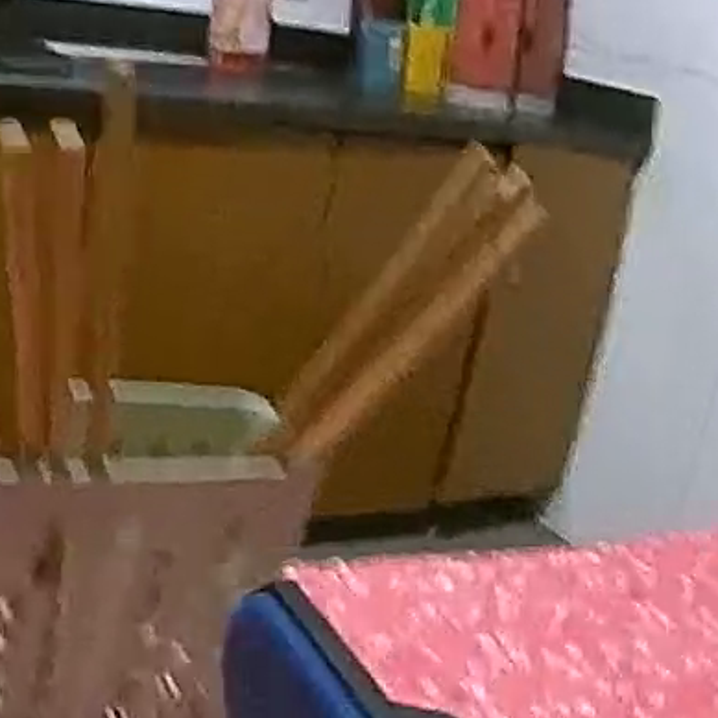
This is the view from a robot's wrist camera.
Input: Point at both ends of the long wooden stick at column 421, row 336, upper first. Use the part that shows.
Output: column 543, row 200 and column 291, row 465
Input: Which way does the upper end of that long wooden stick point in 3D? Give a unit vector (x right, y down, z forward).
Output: [0.69, -0.68, -0.24]
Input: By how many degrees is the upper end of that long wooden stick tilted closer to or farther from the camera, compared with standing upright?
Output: 2 degrees farther from the camera
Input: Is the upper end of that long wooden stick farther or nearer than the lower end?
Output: nearer
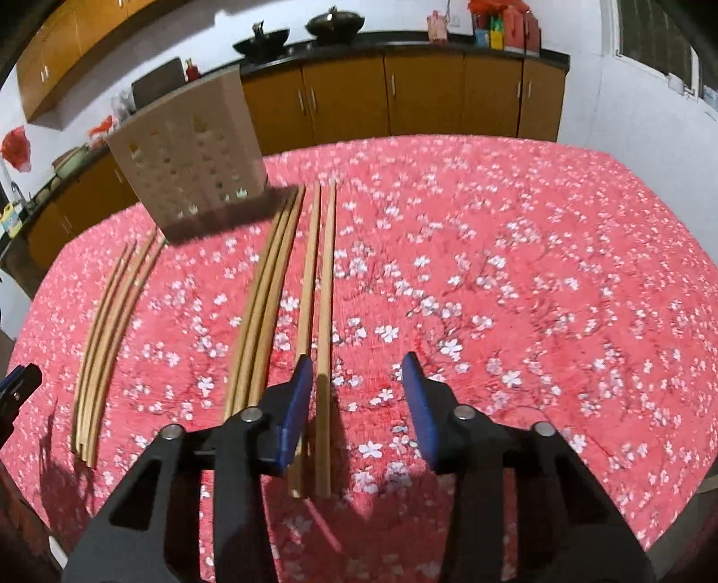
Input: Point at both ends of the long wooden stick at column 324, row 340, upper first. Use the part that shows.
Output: column 333, row 181 and column 323, row 497
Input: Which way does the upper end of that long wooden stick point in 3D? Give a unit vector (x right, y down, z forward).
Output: [-0.04, -0.78, 0.62]
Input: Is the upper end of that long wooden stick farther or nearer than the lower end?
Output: farther
